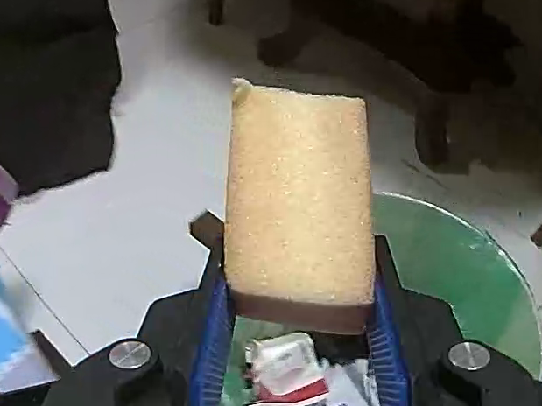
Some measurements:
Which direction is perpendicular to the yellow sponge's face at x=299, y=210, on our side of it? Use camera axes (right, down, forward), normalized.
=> [-0.02, -0.39, -0.92]
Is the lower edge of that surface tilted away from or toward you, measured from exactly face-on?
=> toward
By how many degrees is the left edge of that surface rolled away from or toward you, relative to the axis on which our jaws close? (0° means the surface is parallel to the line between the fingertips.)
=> toward by 1°
